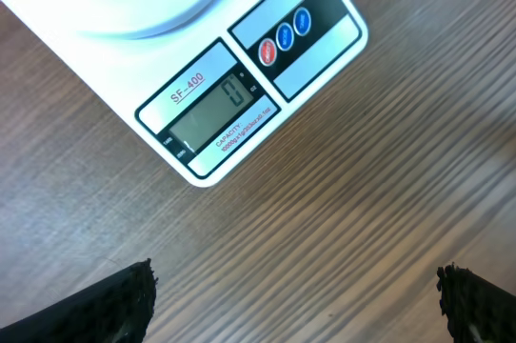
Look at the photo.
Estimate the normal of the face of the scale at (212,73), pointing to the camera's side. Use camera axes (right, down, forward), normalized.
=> x=0.10, y=0.19, z=-0.98
